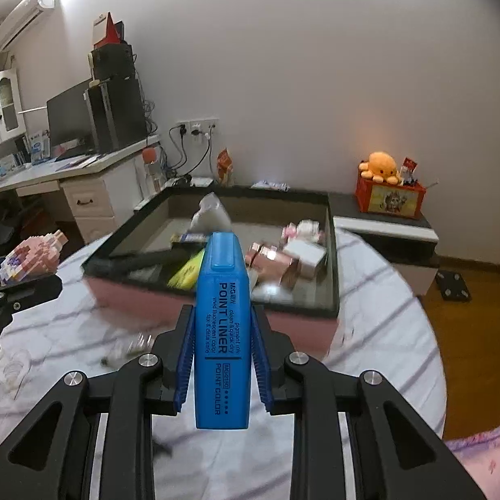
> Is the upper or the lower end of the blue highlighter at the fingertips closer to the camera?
the lower end
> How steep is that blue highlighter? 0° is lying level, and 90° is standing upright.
18°
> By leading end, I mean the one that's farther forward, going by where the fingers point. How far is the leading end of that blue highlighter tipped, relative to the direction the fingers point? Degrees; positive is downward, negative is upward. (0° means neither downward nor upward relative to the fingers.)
-39
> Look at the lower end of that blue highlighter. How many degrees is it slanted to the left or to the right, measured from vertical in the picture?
0°
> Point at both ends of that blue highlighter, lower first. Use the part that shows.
(221, 429) and (221, 232)
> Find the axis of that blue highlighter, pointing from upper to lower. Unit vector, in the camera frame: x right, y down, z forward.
x=0.07, y=0.81, z=-0.59
